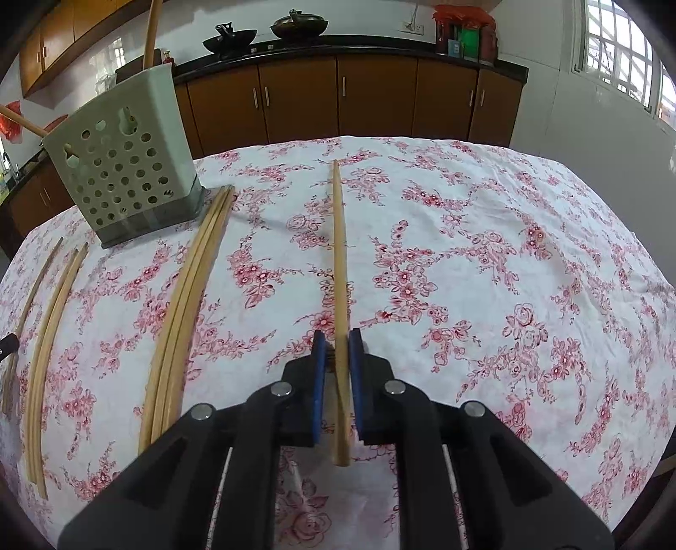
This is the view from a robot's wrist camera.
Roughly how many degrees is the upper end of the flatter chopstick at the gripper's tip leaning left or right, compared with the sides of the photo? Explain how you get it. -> Ends: upper (337,160); lower (344,466)
Result: 1 degree left
